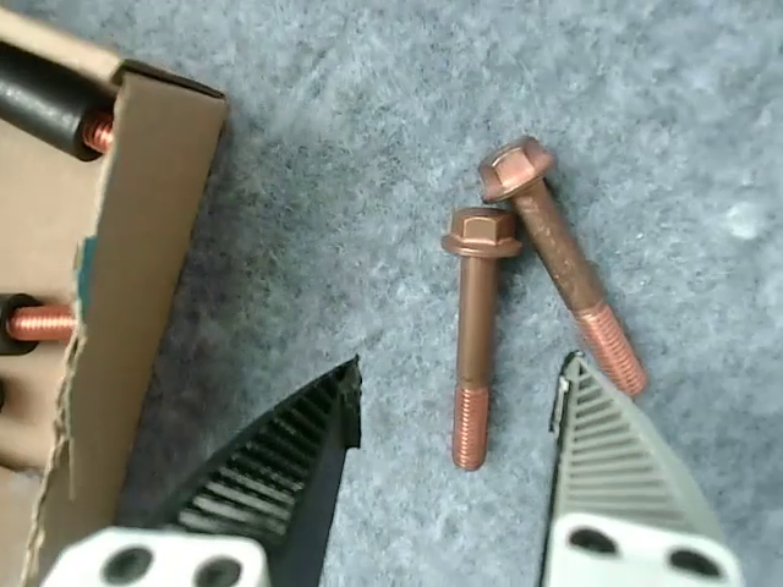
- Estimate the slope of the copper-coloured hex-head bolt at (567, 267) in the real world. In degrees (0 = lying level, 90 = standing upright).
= 7°.
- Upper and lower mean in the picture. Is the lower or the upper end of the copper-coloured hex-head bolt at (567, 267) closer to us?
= The upper end.
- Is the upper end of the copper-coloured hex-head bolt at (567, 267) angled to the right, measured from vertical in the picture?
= No.
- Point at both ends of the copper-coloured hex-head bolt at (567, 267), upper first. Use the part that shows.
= (500, 148) and (639, 392)
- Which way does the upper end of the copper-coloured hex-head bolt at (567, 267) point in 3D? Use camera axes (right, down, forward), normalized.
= [-0.54, -0.79, -0.28]
